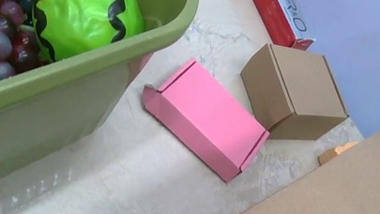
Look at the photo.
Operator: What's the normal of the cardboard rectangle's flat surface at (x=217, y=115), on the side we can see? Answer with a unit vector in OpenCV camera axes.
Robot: [0.48, -0.53, -0.70]
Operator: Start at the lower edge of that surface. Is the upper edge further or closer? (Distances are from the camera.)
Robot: further
